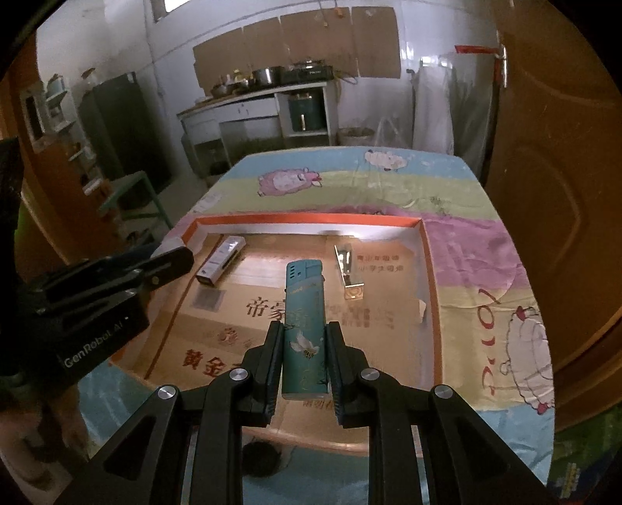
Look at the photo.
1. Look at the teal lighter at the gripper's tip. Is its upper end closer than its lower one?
nope
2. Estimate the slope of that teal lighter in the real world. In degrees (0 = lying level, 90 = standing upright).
2°
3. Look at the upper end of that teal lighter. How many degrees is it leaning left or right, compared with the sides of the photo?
left by 1°
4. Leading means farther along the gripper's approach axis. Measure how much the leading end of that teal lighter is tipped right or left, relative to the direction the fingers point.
left by 1°
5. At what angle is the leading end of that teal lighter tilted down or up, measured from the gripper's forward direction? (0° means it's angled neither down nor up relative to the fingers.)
up by 34°
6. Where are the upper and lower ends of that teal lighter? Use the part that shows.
(303, 259) and (305, 399)
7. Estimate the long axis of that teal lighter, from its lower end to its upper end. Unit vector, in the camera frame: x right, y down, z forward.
(-0.03, -0.71, 0.70)
